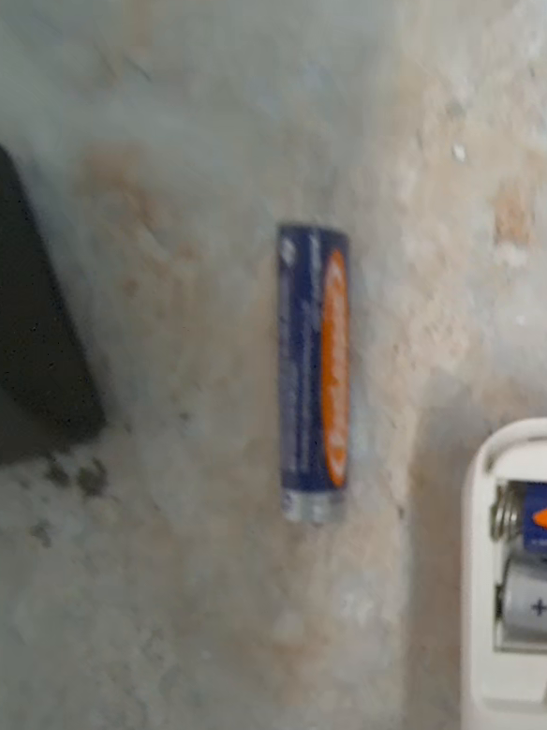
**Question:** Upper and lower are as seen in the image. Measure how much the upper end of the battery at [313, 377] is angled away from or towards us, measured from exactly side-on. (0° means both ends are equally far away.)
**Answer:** towards by 4°

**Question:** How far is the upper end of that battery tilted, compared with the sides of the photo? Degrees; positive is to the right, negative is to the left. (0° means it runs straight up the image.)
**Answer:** -1

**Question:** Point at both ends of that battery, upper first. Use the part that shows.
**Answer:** [310, 224] and [315, 522]

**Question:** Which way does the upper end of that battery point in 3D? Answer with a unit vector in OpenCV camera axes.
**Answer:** [0.01, -1.00, -0.05]

